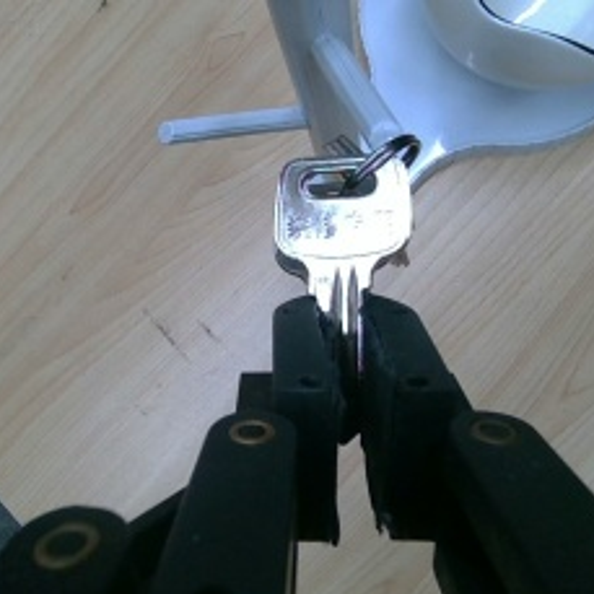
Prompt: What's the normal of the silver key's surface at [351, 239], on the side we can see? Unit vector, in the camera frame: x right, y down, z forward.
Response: x=0.00, y=-0.07, z=-1.00

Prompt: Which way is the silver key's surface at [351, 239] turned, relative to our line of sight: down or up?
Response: up

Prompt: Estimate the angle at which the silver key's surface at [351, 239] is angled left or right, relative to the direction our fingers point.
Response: 2 degrees left

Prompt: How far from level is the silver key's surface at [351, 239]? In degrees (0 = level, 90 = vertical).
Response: 7 degrees

